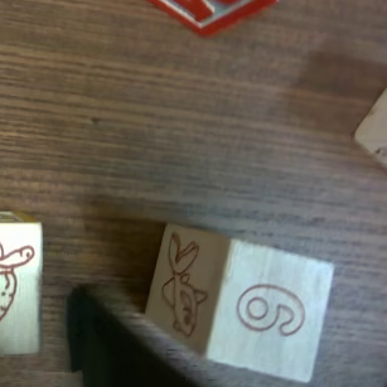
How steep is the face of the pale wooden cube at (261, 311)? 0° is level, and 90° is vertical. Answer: 3 degrees
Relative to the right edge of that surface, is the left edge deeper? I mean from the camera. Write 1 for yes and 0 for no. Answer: 0
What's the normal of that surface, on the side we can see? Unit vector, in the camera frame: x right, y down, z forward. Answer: [0.52, 0.00, -0.86]
